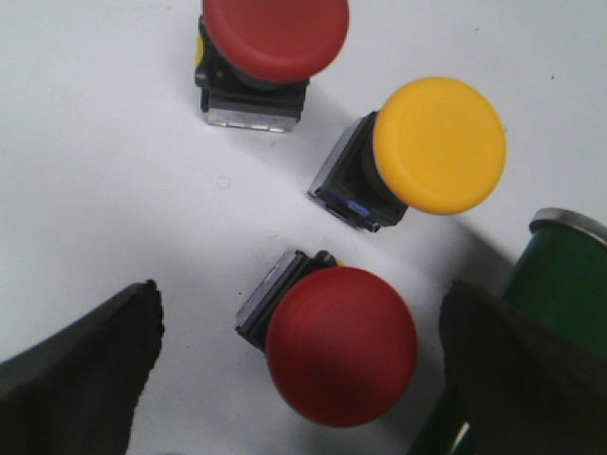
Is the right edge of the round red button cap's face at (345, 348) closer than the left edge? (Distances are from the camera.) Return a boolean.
false
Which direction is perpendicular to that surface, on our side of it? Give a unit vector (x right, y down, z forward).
(0.20, -0.08, -0.98)
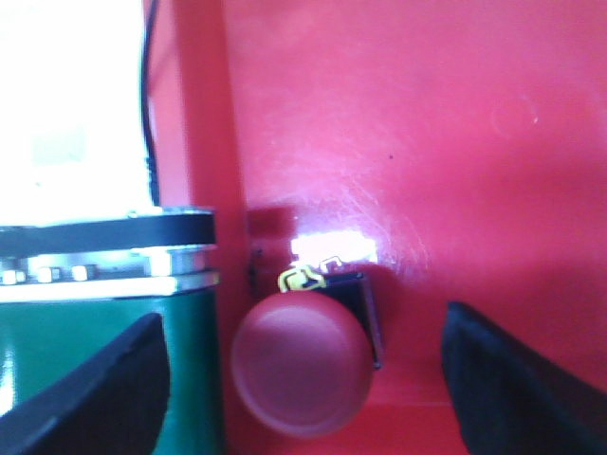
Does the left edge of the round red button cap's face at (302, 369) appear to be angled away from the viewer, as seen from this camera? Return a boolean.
true
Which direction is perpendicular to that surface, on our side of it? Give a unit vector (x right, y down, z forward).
(-0.22, -0.01, -0.98)
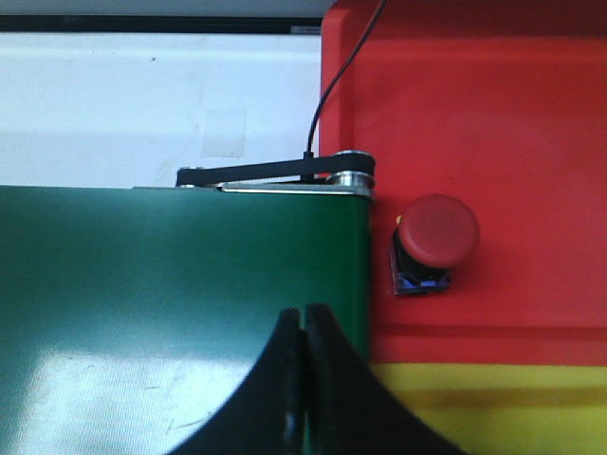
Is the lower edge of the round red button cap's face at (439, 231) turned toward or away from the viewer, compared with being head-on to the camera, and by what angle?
19° toward
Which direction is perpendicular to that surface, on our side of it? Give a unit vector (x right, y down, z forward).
(-0.02, -0.32, -0.95)
